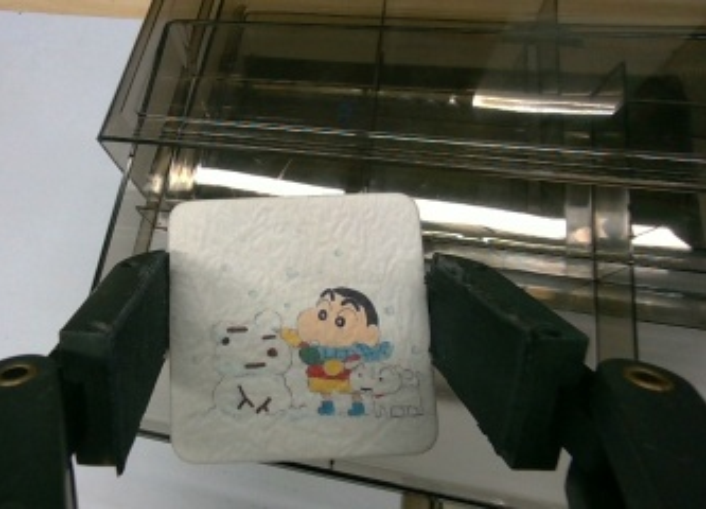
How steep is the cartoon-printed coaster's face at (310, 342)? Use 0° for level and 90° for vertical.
11°
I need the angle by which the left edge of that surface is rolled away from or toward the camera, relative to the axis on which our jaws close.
5° away
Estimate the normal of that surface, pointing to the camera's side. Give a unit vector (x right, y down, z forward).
x=0.12, y=-0.19, z=-0.97
